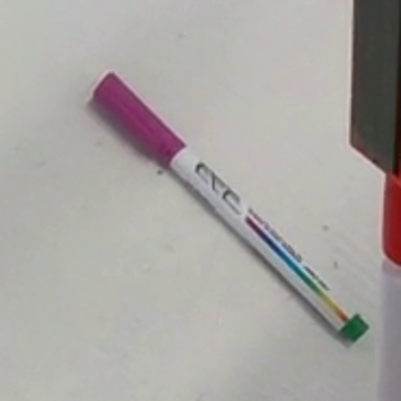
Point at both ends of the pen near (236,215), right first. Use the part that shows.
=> (361,336) and (99,82)
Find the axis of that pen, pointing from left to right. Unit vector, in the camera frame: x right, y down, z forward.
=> x=0.70, y=0.68, z=-0.20
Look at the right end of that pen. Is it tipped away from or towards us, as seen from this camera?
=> towards
